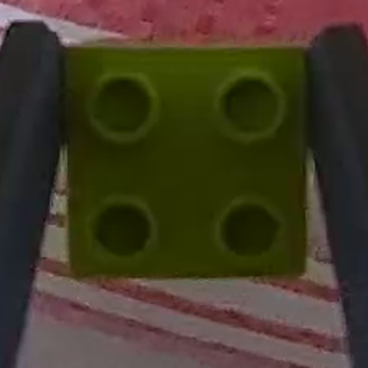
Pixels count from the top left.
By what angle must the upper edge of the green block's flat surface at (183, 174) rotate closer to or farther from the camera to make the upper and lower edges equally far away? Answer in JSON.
{"turn": "farther", "degrees": 18}
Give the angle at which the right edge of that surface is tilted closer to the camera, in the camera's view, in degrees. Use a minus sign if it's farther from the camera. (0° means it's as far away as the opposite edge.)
2
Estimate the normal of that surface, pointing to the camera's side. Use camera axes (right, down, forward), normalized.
(-0.03, 0.31, -0.95)
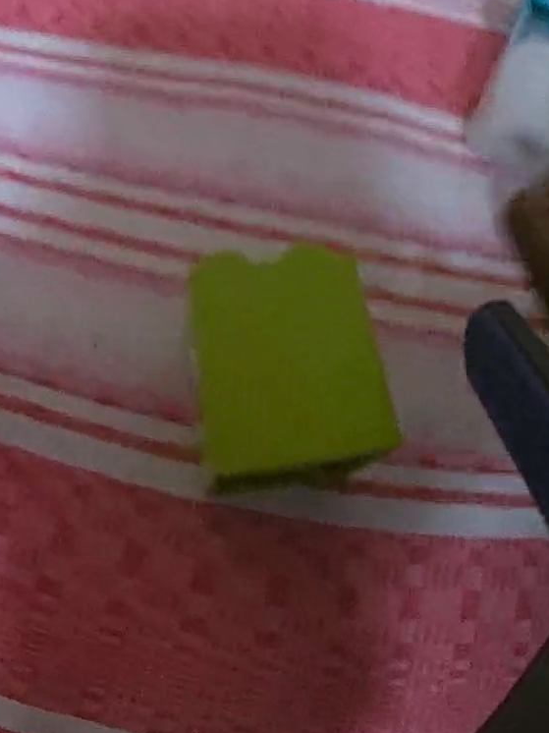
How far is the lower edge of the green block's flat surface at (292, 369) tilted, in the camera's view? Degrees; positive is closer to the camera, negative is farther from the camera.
17
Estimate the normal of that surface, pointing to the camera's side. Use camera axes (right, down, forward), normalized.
(0.13, -0.30, -0.95)
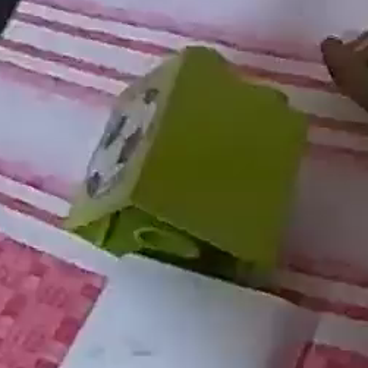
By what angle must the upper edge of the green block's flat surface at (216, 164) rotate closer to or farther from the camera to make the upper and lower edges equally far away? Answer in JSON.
{"turn": "closer", "degrees": 19}
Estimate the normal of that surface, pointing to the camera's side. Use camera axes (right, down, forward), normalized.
(0.45, -0.26, -0.86)
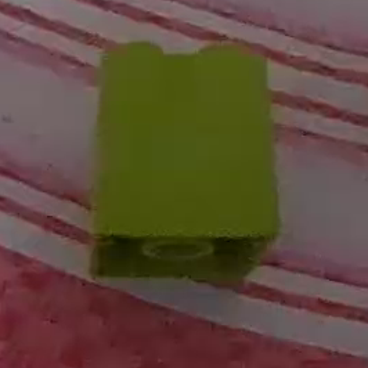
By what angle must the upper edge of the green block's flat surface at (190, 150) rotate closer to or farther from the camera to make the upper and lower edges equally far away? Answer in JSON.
{"turn": "closer", "degrees": 22}
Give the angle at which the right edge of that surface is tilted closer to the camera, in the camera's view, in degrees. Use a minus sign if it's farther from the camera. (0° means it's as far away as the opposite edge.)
-5
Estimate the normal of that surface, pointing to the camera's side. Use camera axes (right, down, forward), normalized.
(0.08, -0.34, -0.94)
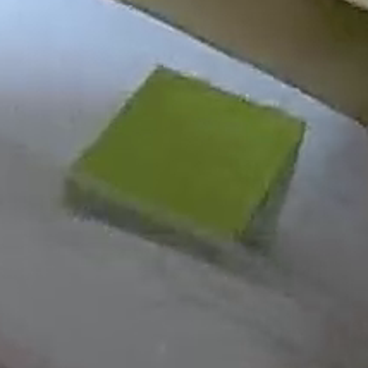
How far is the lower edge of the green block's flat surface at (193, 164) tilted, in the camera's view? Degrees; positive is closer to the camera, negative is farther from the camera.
47
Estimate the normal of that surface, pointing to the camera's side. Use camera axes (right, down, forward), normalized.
(0.15, -0.71, -0.69)
